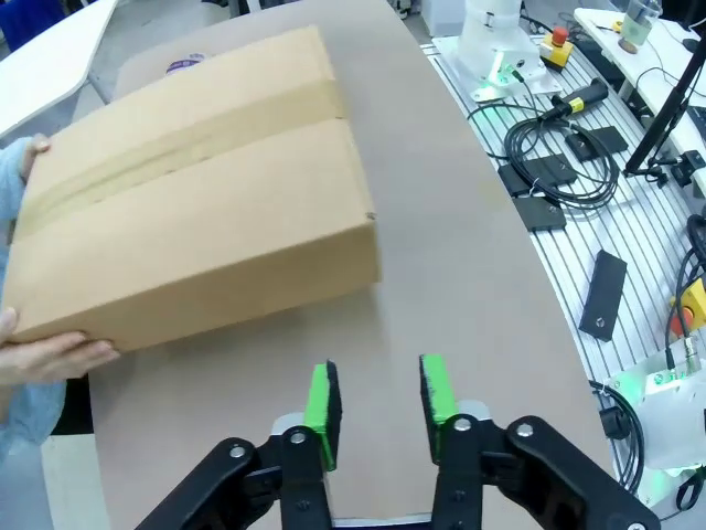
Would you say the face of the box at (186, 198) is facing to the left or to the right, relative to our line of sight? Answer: Left
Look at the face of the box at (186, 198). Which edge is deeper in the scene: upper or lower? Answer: Upper
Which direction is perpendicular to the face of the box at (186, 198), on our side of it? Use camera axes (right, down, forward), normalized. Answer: x=-0.08, y=-0.41, z=-0.91
